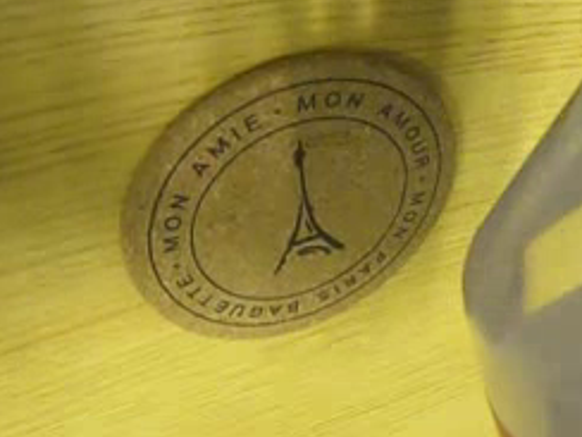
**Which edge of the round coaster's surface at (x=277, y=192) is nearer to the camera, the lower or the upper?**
the upper edge

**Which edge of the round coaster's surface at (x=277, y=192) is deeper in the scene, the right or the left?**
the right edge

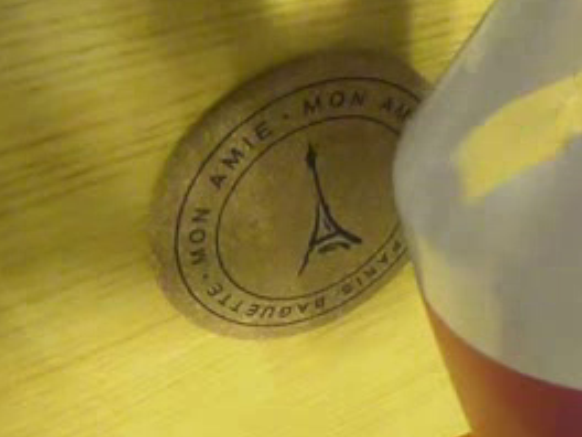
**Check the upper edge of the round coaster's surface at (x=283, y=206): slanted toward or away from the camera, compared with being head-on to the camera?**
toward the camera

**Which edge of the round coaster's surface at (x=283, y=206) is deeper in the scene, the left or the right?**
the right edge

